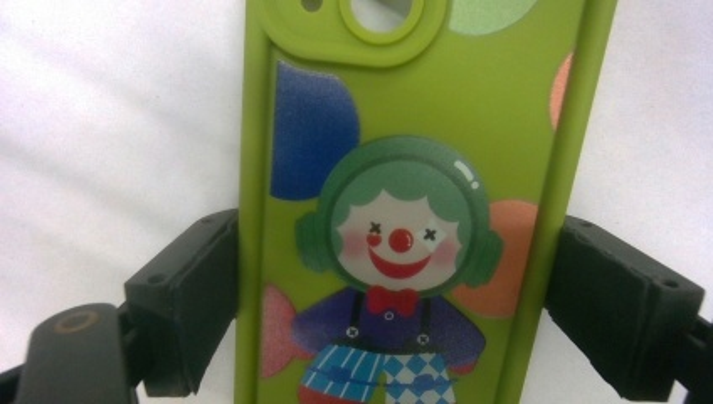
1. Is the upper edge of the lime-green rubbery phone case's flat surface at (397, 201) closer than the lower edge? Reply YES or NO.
YES
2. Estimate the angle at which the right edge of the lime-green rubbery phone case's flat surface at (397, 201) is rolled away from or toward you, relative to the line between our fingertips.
1 degree toward me.
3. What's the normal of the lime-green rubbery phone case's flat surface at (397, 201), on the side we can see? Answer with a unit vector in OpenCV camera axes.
(-0.01, 0.20, -0.98)
